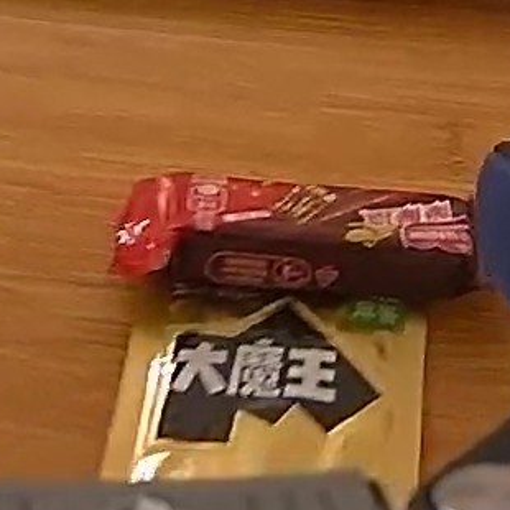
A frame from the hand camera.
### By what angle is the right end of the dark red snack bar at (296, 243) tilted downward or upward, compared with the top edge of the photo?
3° down

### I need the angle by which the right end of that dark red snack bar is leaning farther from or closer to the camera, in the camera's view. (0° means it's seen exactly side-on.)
2° farther

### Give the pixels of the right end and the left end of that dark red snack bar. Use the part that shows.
(478, 251) and (114, 229)

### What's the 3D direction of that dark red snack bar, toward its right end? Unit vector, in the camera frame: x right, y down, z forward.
x=1.00, y=0.08, z=0.00

